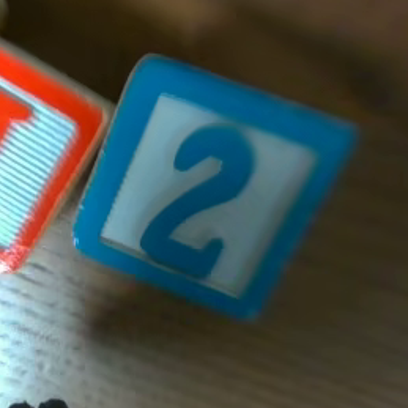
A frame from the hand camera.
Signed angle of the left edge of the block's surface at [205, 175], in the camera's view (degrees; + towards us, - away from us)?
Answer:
6
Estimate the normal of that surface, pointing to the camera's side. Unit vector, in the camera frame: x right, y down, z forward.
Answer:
x=0.10, y=0.02, z=-0.99
